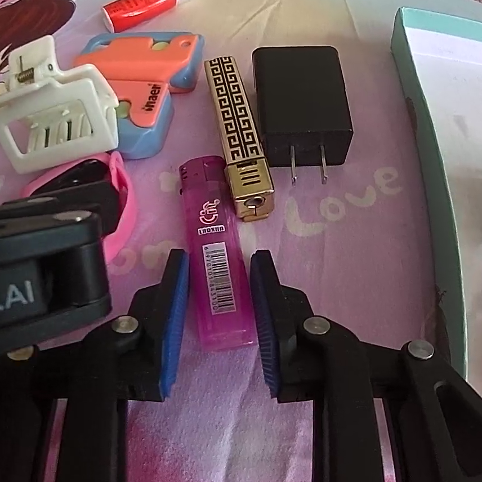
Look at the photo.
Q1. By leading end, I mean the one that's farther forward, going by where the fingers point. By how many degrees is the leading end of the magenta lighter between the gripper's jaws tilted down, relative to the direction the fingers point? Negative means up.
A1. -37

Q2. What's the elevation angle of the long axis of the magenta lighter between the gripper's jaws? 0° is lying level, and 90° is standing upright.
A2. 2 deg

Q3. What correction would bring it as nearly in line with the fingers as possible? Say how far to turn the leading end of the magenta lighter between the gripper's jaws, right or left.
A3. turn it right by 11 deg

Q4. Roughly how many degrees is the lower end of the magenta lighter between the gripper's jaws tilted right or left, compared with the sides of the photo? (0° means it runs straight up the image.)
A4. right by 10 deg

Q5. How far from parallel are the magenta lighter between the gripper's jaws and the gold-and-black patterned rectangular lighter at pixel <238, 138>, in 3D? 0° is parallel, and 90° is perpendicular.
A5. 5 deg

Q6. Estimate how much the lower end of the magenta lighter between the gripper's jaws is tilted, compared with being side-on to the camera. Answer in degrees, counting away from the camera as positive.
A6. -26

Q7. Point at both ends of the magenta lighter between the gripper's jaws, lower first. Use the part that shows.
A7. <231, 348> and <198, 157>

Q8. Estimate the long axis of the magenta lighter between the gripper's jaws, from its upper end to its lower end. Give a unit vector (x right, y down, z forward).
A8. x=0.20, y=0.89, z=-0.42

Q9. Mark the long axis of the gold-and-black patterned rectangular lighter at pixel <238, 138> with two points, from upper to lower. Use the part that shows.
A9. <218, 57> and <257, 219>

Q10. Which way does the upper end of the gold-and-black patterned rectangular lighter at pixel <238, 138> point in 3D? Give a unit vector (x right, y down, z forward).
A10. x=-0.18, y=-0.92, z=0.34

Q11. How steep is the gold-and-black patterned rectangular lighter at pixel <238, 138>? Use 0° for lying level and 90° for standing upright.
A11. 3 deg

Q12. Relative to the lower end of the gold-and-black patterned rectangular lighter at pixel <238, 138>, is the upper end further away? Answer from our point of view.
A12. yes

